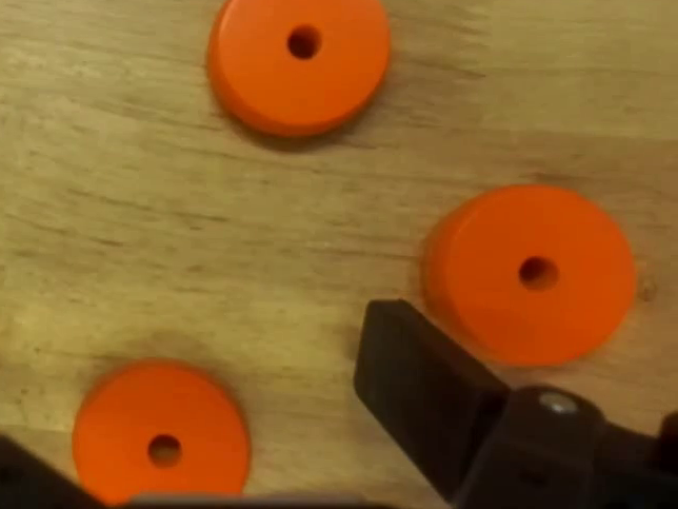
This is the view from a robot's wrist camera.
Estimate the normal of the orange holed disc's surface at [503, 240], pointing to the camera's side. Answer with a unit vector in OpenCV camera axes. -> [0.26, -0.01, -0.97]
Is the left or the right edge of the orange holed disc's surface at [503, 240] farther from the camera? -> right
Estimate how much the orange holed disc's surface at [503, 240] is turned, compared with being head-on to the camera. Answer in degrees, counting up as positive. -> 2
